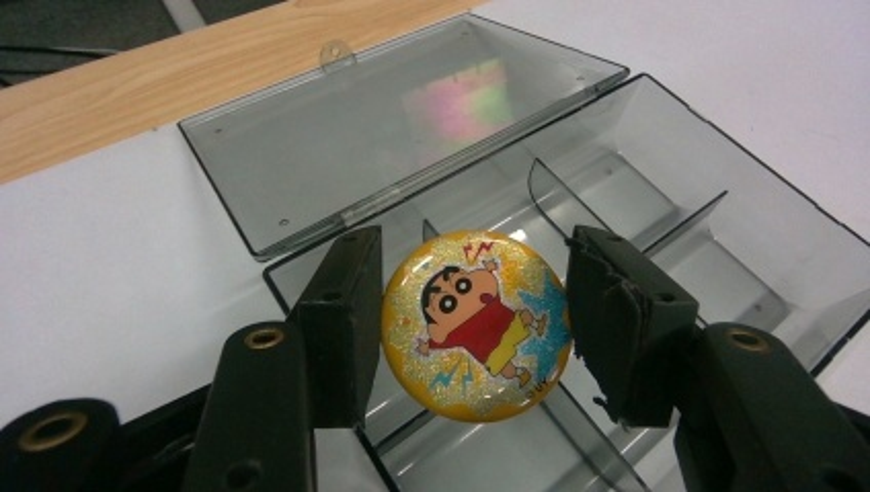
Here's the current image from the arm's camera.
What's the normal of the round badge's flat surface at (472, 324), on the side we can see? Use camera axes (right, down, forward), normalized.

[-0.03, -0.37, -0.93]

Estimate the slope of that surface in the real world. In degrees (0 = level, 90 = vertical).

10°.

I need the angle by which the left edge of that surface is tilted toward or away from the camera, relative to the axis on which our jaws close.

Away by 2°.

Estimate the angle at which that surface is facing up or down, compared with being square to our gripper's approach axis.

Up by 39°.

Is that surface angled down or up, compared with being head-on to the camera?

Up.

